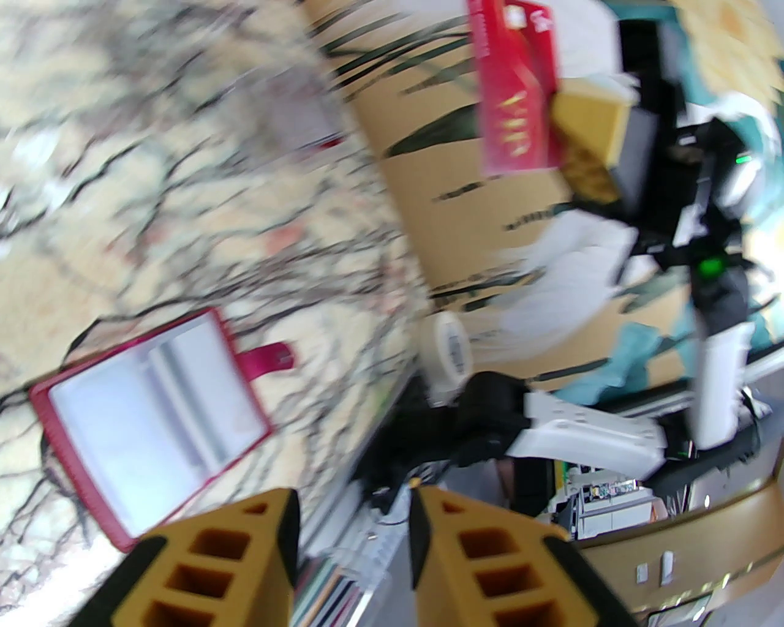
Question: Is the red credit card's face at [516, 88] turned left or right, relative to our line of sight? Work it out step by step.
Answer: Normal (right, down, forward): [0.40, 0.40, -0.83]
Result: Right

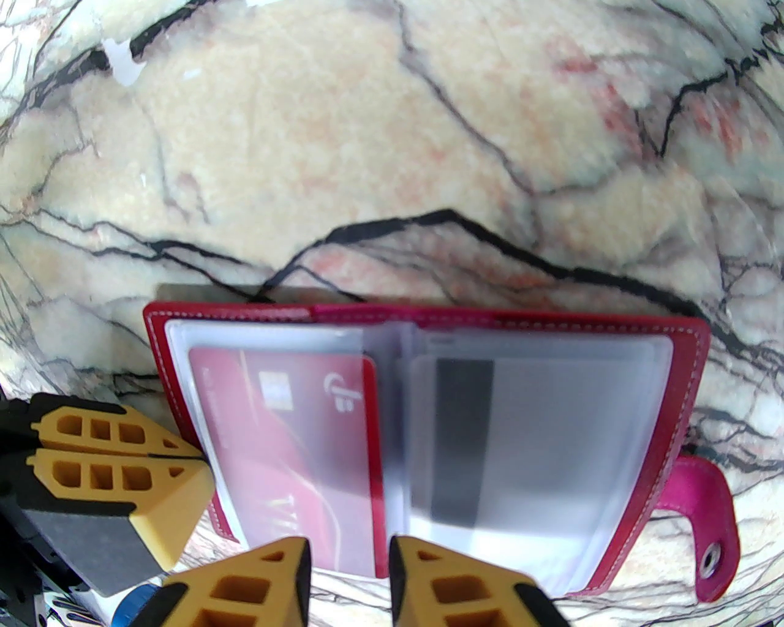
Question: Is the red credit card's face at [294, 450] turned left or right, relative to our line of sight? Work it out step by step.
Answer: Normal (right, down, forward): [-0.22, 0.30, -0.93]
Result: Left

